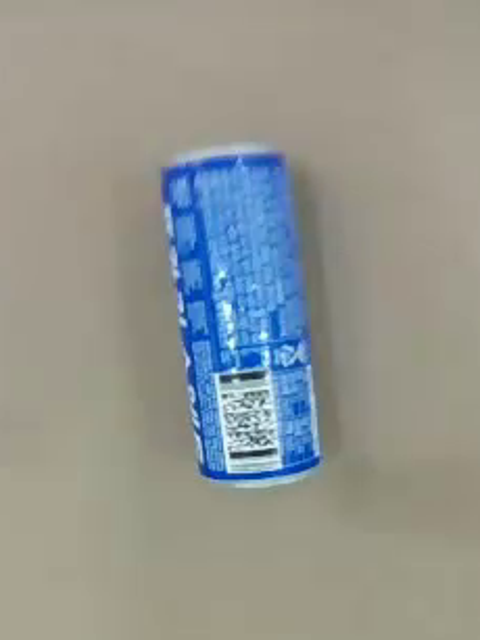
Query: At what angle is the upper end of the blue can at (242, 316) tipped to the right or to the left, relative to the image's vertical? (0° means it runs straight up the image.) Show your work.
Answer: Ends: upper (225, 147); lower (256, 486)
Result: 5° left.
